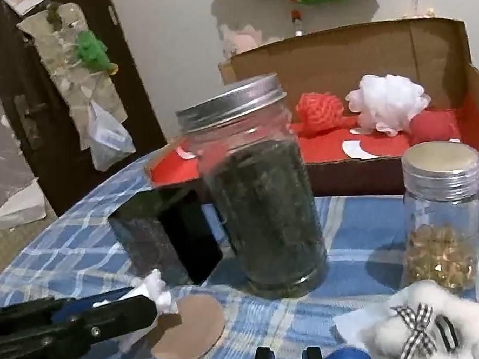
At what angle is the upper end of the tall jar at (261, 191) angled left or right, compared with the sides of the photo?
Left by 18°
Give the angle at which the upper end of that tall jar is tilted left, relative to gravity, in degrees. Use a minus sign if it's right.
-1
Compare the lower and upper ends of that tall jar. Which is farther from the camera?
The lower end
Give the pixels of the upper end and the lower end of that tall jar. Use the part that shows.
(226, 86) and (296, 296)
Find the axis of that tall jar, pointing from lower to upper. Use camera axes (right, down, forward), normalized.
x=-0.32, y=-0.88, z=-0.36
